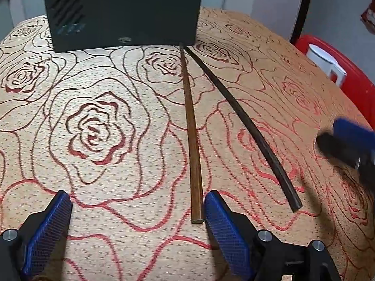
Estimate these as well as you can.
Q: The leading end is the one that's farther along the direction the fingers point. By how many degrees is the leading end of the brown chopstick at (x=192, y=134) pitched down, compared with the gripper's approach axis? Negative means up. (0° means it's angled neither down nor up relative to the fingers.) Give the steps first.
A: Ends: upper (x=180, y=45); lower (x=196, y=224)
Axis, lower to upper (right, down, forward): [-0.05, -0.75, 0.66]
Fingers: [-0.25, -0.26, 0.93]
Result: -33
